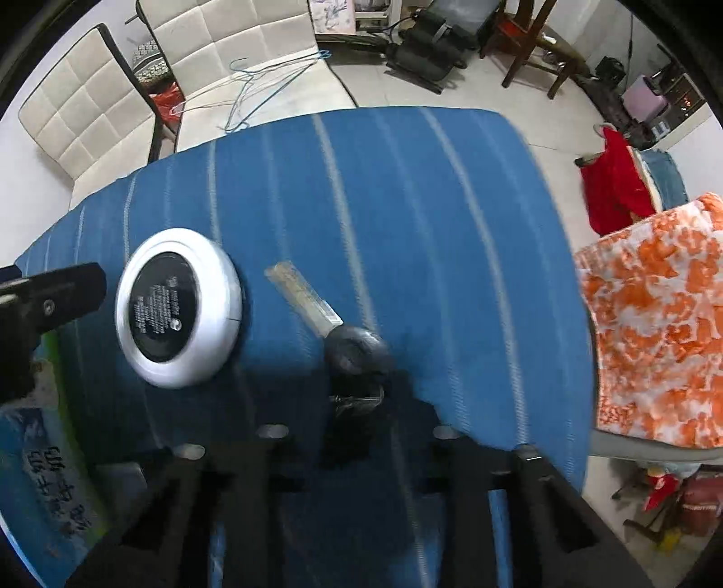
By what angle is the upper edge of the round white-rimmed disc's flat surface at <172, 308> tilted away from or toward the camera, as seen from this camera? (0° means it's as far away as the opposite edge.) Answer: away by 5°
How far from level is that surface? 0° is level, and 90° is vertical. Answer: 4°
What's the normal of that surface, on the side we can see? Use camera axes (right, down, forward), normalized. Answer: [-0.03, -0.12, -0.99]
